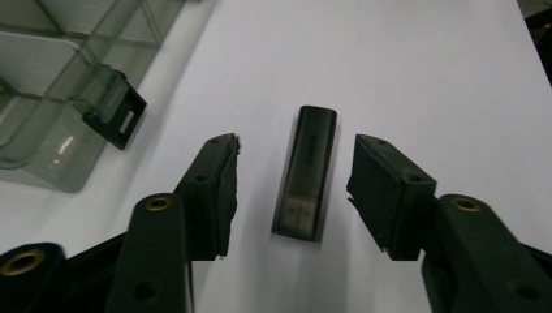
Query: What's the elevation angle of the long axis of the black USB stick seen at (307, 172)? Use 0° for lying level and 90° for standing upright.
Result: 3°.
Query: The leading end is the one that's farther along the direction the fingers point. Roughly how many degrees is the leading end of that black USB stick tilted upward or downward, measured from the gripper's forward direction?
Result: Up by 46°.
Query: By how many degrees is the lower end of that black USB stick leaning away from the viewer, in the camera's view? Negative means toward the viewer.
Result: -25
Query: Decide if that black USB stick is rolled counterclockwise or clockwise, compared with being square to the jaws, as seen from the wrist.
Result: CW.
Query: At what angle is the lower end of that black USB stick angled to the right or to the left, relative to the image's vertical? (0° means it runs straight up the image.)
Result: Left by 12°.
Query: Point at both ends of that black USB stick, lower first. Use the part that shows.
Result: (293, 238) and (320, 107)
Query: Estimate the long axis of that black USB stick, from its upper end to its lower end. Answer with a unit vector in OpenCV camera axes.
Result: [-0.23, 0.87, -0.43]
